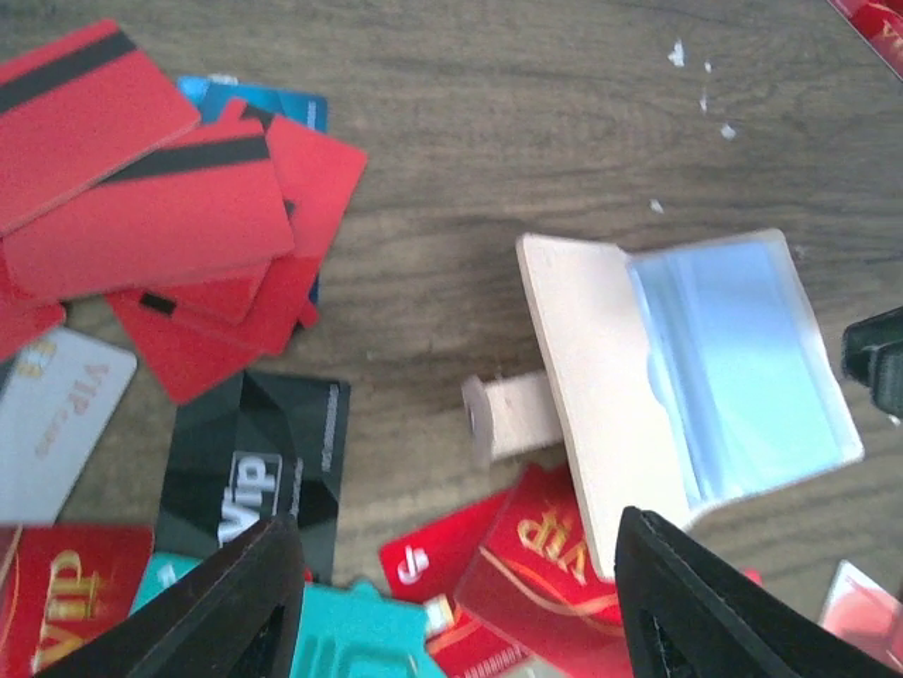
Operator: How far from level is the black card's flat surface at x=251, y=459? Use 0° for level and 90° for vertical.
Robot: 0 degrees.
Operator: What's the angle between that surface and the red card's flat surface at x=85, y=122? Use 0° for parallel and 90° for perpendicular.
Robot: 2 degrees.
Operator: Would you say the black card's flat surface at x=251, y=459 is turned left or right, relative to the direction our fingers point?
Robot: Right.
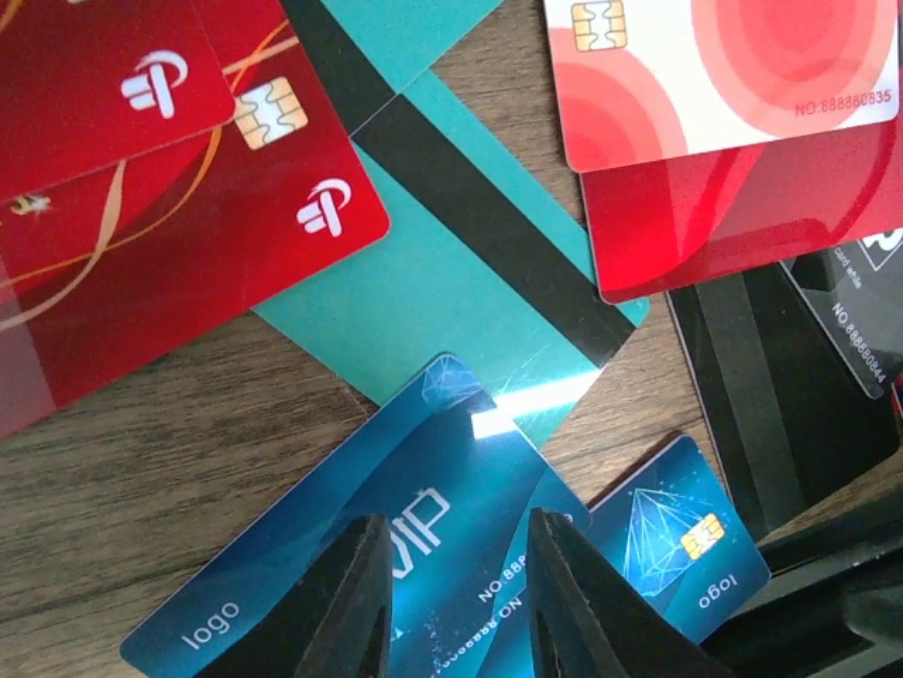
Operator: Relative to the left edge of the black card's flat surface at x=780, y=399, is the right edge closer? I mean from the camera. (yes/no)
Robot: No.
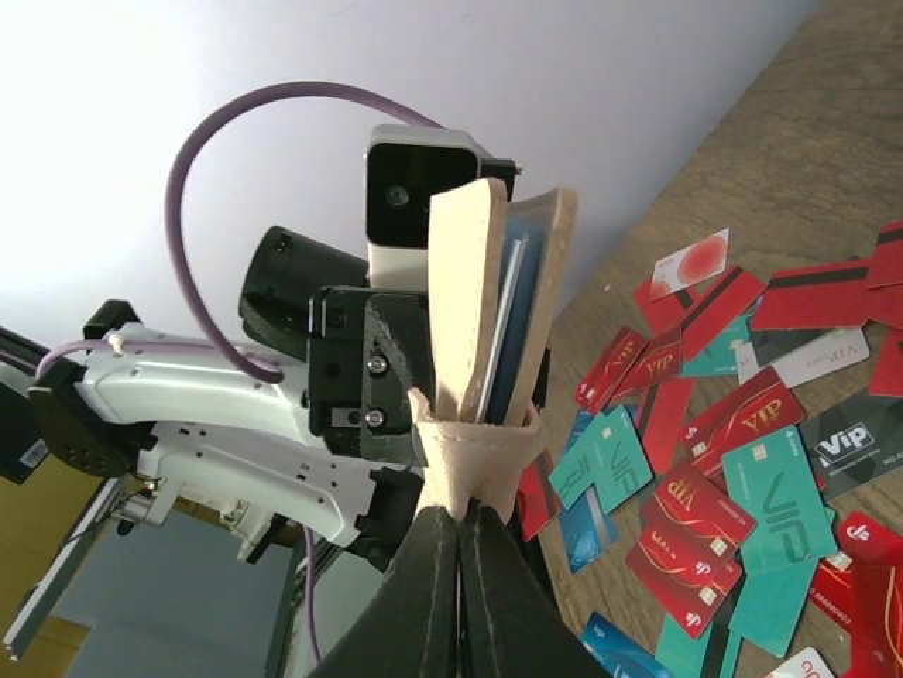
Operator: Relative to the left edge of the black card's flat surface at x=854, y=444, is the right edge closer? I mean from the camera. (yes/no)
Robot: Yes.
